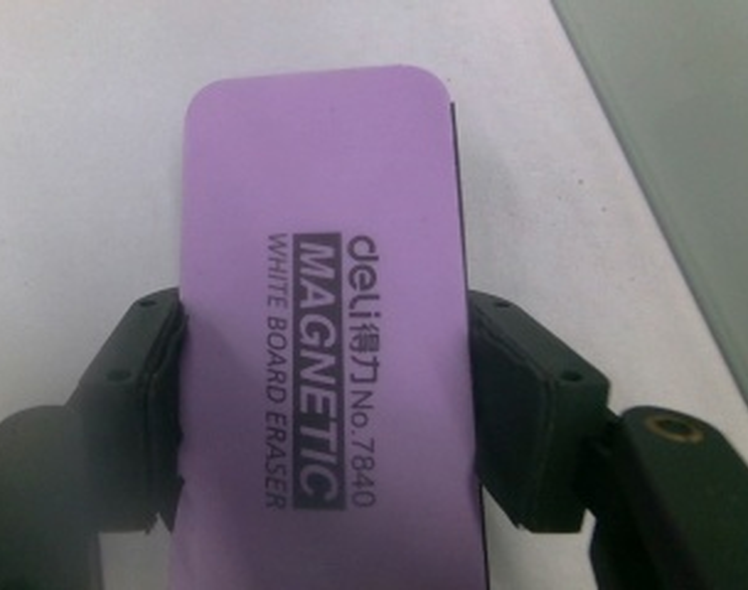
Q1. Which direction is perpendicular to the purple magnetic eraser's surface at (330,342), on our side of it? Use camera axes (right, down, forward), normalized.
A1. (0.06, -0.11, -0.99)

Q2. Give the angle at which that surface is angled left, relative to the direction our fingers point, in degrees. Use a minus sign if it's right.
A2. 9

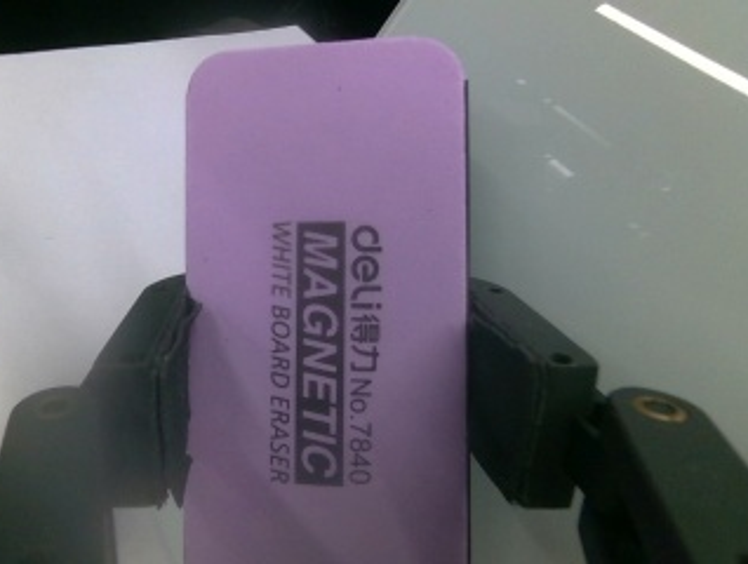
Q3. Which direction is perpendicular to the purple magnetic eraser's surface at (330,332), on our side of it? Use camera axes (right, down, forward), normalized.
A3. (0.05, 0.00, -1.00)

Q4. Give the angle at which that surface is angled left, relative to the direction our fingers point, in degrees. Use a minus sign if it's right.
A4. 9

